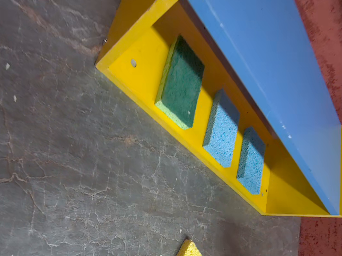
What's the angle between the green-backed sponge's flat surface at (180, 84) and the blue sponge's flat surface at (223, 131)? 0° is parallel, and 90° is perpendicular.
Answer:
0 degrees
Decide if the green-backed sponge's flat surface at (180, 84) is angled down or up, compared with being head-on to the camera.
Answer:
up
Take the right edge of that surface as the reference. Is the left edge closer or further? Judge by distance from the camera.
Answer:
closer
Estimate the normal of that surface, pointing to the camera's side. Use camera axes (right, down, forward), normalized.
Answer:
(0.73, -0.24, -0.64)
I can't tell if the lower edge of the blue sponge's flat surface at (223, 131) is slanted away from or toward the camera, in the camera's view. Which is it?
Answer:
toward the camera
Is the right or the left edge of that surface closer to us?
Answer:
the left edge
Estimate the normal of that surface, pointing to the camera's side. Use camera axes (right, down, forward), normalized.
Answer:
(0.73, -0.24, -0.64)
